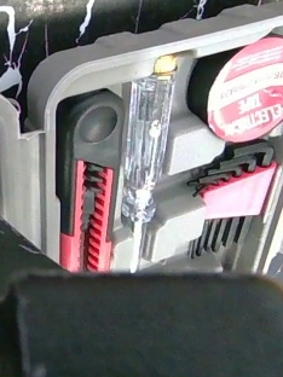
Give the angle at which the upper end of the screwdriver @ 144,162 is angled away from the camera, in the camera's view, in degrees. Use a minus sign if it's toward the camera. -37
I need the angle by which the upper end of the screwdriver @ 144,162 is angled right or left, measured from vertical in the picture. 7° right.
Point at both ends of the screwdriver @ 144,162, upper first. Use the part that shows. 156,54 and 130,271
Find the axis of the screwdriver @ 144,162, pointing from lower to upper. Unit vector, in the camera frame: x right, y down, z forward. x=0.10, y=-0.78, z=-0.62
